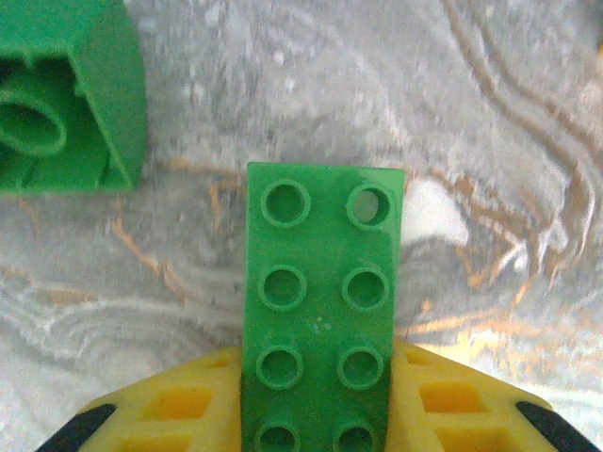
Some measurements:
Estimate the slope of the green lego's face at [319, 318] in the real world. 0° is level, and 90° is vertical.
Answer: 1°
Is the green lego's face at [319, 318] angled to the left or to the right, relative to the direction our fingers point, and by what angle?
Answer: 4° right
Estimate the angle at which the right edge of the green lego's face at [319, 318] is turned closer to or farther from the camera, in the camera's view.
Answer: 6° farther
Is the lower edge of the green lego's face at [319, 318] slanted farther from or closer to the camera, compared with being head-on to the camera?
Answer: farther
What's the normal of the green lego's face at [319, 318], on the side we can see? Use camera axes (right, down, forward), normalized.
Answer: [0.04, 0.11, -0.99]
